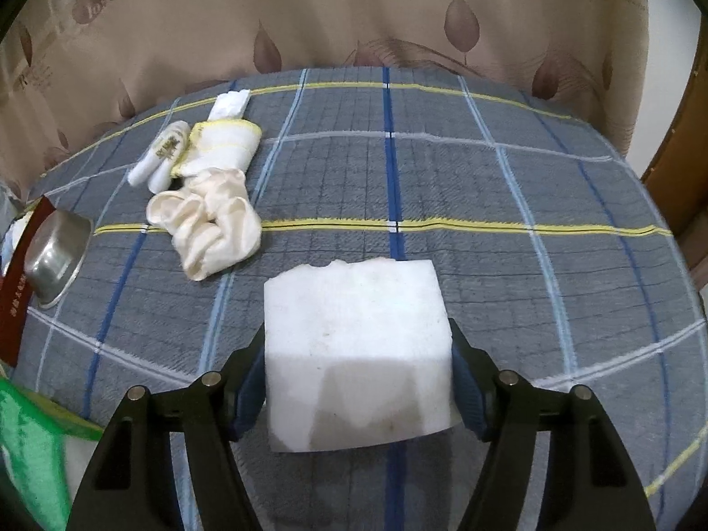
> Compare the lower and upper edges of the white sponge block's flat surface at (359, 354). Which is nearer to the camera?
the lower edge
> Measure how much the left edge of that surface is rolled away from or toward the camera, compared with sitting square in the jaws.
0°
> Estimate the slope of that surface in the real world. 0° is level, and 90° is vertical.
2°
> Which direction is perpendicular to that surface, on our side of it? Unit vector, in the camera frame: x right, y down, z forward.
(-0.01, -0.53, -0.85)
